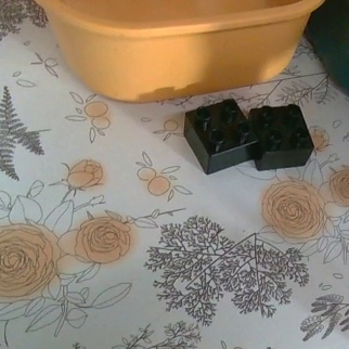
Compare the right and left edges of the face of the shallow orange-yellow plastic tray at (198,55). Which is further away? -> right
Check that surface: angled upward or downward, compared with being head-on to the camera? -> down
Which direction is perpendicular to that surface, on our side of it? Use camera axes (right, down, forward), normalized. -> [0.27, 0.89, -0.37]
